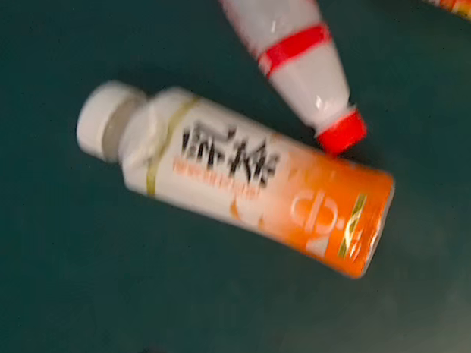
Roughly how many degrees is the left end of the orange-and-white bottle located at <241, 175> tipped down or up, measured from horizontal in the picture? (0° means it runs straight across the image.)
24 degrees up.

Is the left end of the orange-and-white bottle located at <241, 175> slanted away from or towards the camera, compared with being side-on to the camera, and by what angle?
13 degrees away.

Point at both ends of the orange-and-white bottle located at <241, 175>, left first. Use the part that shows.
<83, 106> and <380, 236>

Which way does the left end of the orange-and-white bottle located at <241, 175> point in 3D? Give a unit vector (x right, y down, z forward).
x=-0.89, y=-0.40, z=0.22

